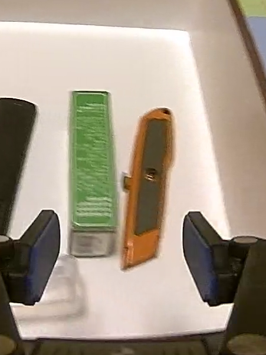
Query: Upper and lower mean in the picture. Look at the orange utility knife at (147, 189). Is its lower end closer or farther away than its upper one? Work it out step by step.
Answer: Ends: lower (136, 271); upper (158, 107)
Axis, upper to lower (right, down, forward): x=-0.14, y=0.87, z=-0.47
Result: closer
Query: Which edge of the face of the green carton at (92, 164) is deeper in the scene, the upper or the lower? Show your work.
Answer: Normal (right, down, forward): x=0.16, y=-0.49, z=-0.86
Result: the upper edge
